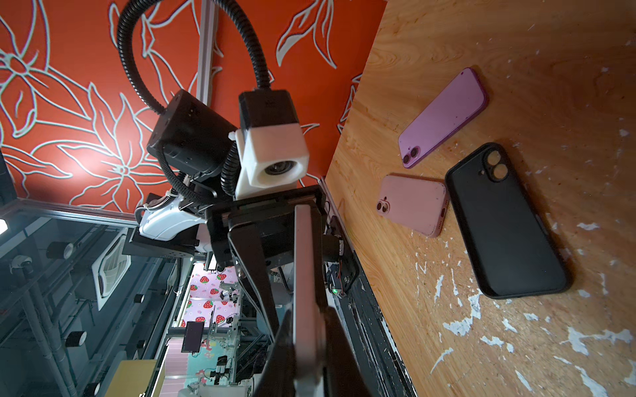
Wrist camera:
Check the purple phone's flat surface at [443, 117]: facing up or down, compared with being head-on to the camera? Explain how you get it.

Normal (right, down, forward): x=-0.93, y=-0.17, z=-0.33
Result: up

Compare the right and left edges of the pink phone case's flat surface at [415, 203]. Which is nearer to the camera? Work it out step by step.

Normal (right, down, forward): x=-0.93, y=-0.18, z=-0.32
Result: the right edge

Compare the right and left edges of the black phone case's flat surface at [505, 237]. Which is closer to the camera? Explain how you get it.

Normal (right, down, forward): x=-0.94, y=-0.16, z=-0.29
Result: the right edge

